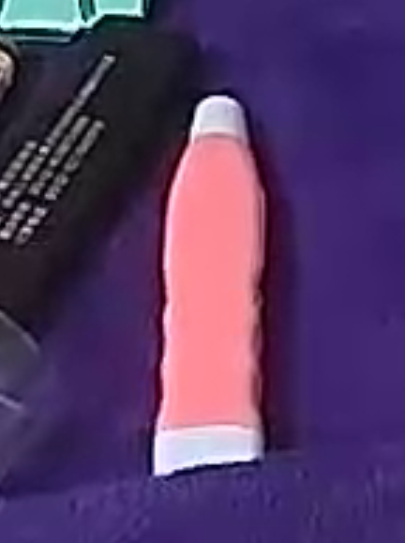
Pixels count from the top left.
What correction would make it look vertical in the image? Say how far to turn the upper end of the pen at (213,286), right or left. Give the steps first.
Ends: upper (220,96); lower (207,476)
Result: Turn it left by 2°.

